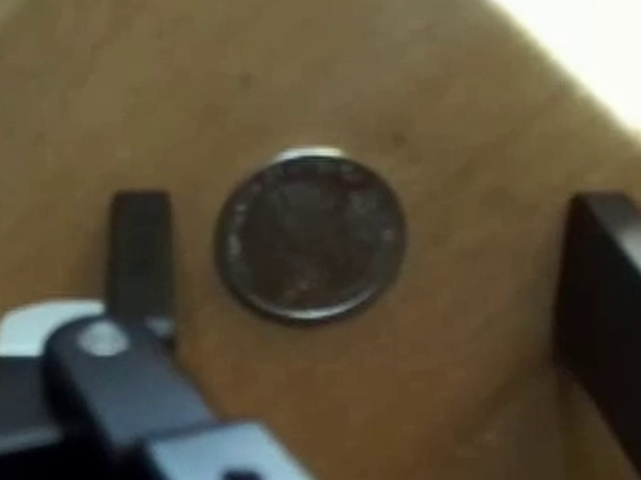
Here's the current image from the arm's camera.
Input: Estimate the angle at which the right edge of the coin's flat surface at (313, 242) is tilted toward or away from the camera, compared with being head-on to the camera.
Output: away by 8 degrees
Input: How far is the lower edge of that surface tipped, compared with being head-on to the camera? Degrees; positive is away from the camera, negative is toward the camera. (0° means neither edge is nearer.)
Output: 26
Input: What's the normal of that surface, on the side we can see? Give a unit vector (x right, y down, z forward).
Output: (0.14, 0.43, -0.89)
